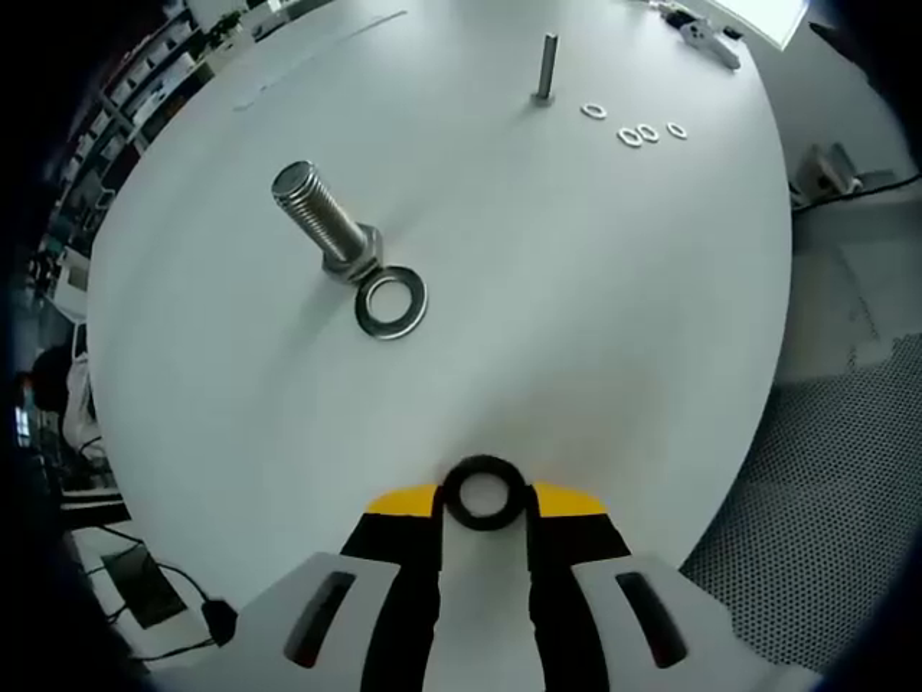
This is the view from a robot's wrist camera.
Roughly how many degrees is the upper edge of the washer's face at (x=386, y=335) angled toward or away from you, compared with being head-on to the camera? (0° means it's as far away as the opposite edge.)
14 degrees away
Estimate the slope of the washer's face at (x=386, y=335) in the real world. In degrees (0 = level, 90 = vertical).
0 degrees
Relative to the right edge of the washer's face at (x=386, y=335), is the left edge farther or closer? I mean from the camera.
farther
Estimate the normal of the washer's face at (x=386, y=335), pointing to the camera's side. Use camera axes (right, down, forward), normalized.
[-0.08, -0.20, -0.98]
